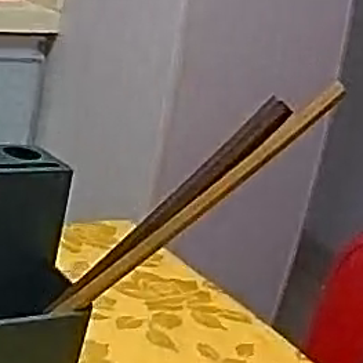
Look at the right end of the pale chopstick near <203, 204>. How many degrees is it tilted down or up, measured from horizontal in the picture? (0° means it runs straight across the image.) 38 deg up.
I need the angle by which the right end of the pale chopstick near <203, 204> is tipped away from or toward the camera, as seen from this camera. 4 deg toward.
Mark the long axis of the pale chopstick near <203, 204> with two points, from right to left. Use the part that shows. <343, 89> and <56, 315>
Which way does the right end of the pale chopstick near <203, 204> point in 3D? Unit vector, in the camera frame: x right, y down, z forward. [0.79, -0.61, -0.07]
